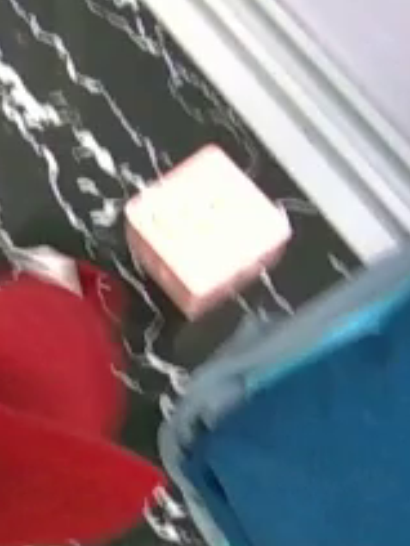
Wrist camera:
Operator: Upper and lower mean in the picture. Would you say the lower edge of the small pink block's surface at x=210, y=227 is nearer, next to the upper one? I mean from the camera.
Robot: Yep.
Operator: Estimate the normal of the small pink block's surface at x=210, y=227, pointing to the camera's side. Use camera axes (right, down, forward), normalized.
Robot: x=0.05, y=-0.24, z=-0.97
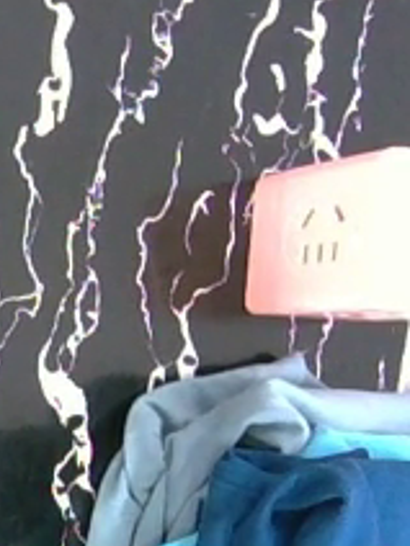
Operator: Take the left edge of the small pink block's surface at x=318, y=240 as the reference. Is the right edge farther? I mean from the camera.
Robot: Nope.
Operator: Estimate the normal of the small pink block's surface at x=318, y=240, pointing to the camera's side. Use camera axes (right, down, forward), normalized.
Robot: x=-0.72, y=-0.10, z=-0.68
